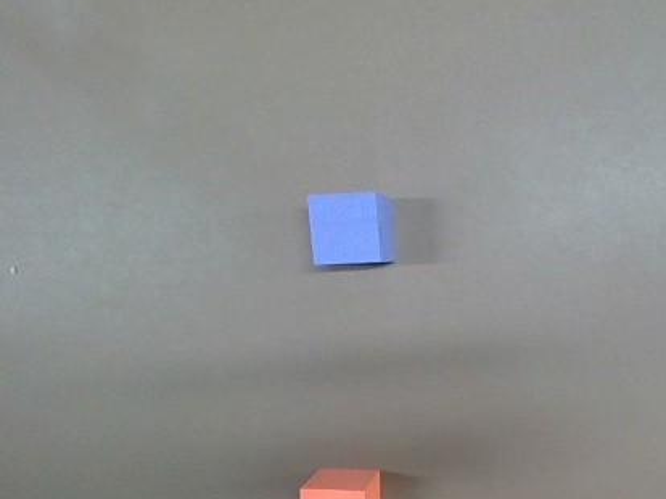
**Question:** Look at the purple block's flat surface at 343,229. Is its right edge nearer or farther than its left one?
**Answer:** nearer

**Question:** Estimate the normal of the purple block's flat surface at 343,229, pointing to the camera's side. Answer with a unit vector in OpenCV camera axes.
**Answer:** (-0.31, 0.02, -0.95)

